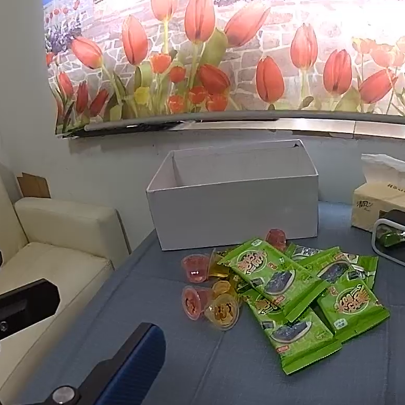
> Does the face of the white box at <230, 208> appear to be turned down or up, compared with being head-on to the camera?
Down.
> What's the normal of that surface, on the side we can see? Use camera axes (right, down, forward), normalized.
(-0.10, 0.46, -0.88)
